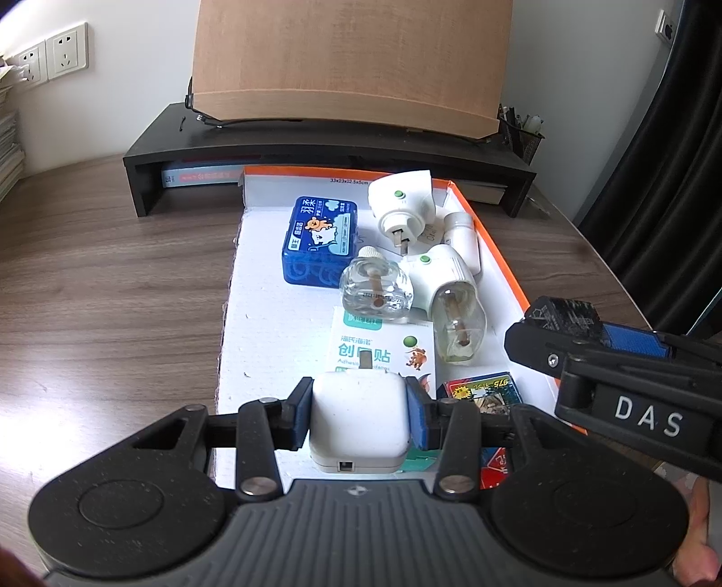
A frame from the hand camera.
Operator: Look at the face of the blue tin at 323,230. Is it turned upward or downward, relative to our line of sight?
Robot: Up
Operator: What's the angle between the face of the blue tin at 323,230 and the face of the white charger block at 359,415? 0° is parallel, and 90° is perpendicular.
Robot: 8°
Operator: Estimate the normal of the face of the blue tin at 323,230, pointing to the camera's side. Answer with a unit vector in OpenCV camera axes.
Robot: (0.15, -0.66, -0.73)
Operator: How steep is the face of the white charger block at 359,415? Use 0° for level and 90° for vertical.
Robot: 10°
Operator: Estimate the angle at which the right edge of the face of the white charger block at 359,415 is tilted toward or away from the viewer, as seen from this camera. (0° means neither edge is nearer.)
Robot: 0°
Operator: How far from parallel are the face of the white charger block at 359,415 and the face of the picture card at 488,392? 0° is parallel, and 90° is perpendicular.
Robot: 10°
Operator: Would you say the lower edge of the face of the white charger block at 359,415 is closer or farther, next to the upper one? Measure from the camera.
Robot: Closer
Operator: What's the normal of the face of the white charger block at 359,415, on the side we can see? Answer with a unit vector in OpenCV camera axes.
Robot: (0.00, -0.64, -0.77)
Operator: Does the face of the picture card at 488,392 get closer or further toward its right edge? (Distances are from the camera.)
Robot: Further
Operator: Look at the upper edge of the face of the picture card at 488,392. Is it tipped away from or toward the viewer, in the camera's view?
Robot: Away
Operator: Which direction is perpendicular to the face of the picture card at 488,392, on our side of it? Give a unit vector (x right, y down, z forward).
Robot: (0.17, -0.69, -0.71)
